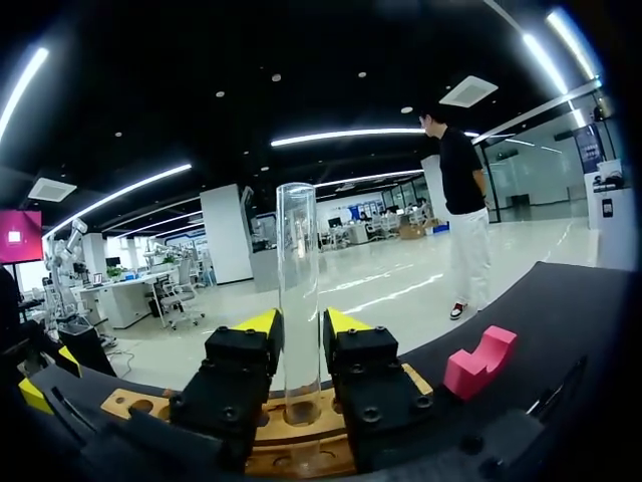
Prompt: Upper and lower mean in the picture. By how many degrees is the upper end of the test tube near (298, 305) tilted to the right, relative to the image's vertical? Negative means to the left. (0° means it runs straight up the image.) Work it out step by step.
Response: Ends: upper (297, 183); lower (302, 425)
Result: -1

